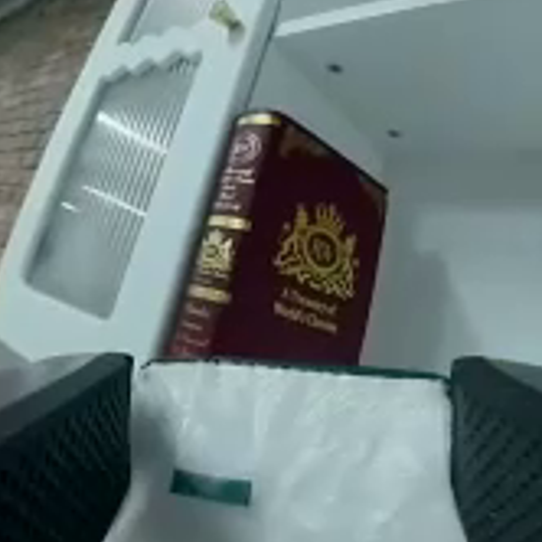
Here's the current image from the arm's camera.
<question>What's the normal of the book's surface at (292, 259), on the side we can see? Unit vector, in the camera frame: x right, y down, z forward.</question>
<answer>[0.69, 0.08, -0.72]</answer>
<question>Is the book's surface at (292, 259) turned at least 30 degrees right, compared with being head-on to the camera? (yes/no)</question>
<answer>yes</answer>
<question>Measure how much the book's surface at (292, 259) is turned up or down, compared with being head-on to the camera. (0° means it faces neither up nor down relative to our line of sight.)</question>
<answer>5 degrees down</answer>
